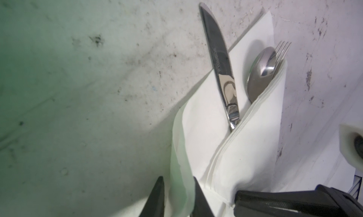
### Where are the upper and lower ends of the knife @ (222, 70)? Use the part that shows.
(204, 0) and (237, 129)

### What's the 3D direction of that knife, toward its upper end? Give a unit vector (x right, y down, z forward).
(-0.36, -0.90, -0.27)

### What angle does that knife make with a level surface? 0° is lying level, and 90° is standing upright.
1 degree

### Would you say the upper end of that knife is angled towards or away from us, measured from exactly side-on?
towards us

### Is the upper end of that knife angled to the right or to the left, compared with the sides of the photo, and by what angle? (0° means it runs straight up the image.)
to the left by 14 degrees

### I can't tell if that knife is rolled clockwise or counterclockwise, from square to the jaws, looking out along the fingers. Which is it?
counterclockwise

